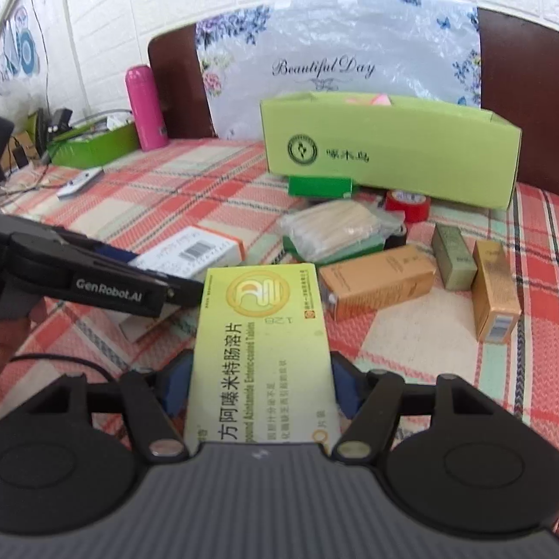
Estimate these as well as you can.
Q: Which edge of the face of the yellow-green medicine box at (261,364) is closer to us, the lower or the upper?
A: the lower edge
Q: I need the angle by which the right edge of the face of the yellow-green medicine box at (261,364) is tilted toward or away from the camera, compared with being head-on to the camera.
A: toward the camera by 5°
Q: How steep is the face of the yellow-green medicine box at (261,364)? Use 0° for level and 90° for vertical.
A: 4°
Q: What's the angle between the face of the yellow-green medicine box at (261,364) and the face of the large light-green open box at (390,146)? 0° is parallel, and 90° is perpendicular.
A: 86°
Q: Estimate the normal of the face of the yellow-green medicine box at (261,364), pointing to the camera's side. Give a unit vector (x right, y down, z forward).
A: [-0.04, -0.72, -0.70]
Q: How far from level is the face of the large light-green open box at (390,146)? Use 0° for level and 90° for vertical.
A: 87°
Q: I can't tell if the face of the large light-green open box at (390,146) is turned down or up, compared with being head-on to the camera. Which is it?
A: down
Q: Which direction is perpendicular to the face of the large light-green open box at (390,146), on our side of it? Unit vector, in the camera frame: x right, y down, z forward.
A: [-0.43, 0.59, -0.68]
